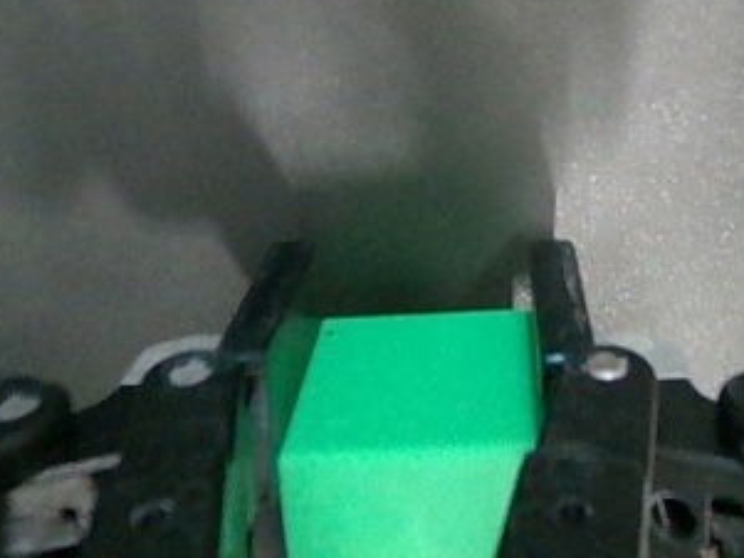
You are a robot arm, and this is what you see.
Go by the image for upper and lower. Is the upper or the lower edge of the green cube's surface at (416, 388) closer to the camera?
The lower edge
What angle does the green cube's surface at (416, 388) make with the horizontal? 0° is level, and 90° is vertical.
87 deg
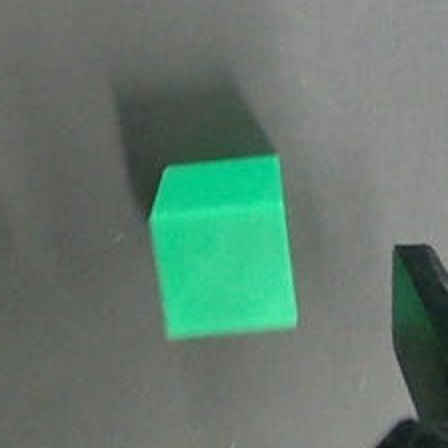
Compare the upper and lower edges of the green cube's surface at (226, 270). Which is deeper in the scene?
The lower edge
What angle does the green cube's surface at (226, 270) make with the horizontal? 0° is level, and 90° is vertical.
5 deg
